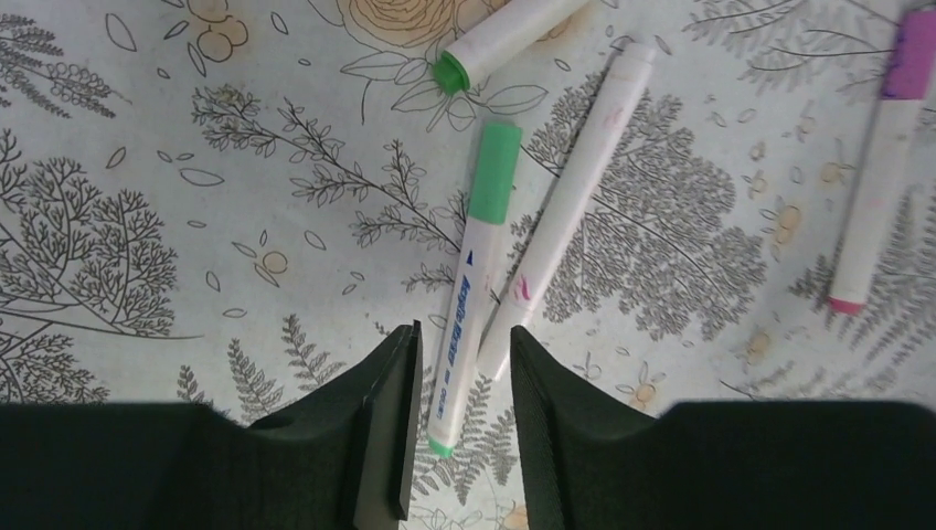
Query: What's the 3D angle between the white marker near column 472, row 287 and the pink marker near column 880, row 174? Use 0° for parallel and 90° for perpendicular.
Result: 13°
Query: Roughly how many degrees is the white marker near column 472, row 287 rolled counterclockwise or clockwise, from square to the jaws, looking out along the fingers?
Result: 12° clockwise
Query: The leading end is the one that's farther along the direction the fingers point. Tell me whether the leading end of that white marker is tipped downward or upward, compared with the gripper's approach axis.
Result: upward
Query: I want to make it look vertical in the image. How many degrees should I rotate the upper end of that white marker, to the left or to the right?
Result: turn it 11° to the left
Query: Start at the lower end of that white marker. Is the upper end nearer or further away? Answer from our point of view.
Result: nearer
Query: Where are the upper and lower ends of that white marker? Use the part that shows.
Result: column 504, row 123 and column 439, row 455
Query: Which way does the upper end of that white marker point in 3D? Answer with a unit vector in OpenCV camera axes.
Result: (0.18, -0.94, -0.29)
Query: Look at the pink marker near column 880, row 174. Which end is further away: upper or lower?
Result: the lower end
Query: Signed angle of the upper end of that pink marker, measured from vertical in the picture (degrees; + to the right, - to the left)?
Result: 14
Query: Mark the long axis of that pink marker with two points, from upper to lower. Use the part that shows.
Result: column 923, row 10 and column 846, row 313
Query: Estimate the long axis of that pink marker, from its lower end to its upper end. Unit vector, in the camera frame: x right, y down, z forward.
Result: (-0.05, -0.94, -0.33)
